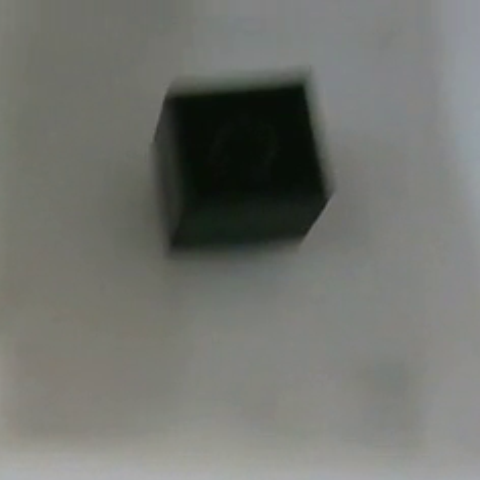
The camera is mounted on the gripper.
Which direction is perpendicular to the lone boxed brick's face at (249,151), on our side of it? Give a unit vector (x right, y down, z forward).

x=0.12, y=-0.49, z=-0.86

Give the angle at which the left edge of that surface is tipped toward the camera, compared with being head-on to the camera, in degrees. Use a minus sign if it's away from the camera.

8

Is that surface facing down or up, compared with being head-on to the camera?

up

